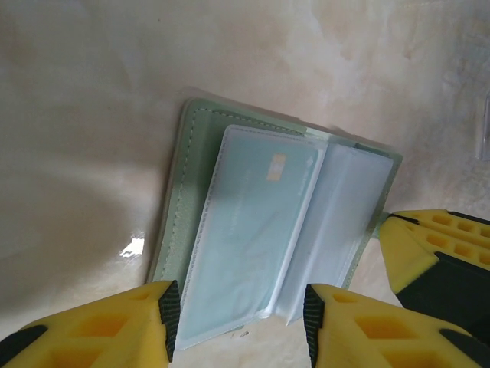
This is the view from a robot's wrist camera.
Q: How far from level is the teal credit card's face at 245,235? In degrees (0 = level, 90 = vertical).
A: 1°.
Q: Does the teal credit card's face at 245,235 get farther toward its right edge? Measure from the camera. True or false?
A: True.
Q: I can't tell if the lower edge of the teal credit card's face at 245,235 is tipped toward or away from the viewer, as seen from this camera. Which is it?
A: Away.
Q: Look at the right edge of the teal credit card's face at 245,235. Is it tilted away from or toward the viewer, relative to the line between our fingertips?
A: Away.
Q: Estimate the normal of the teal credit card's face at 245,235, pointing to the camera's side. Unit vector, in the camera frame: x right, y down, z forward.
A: [0.62, 0.34, -0.71]
